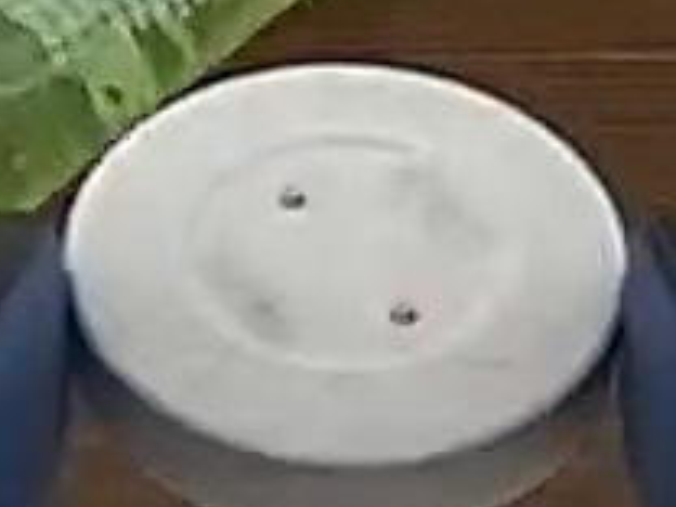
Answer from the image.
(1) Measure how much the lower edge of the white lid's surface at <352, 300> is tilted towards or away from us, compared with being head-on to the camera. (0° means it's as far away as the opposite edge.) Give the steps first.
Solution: Normal (right, down, forward): [-0.01, -0.65, -0.76]
Result: 39 degrees towards.
